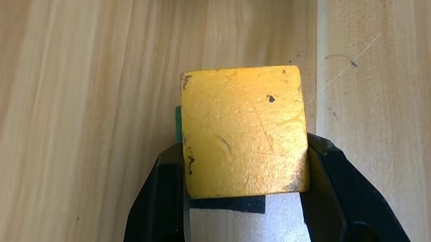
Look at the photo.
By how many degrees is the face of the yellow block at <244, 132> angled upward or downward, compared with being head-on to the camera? 7 degrees up
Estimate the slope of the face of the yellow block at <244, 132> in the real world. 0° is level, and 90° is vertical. 6 degrees
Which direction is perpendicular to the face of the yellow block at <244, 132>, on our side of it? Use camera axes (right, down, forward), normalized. x=-0.01, y=-0.15, z=-0.99
